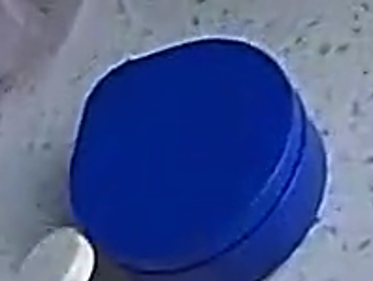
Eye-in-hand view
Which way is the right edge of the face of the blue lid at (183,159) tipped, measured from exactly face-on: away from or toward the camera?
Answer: toward the camera
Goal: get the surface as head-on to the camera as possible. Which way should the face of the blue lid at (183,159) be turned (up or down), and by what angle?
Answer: turn it 34 degrees down
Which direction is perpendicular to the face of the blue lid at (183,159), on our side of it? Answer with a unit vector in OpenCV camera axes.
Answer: x=-0.44, y=-0.52, z=-0.73
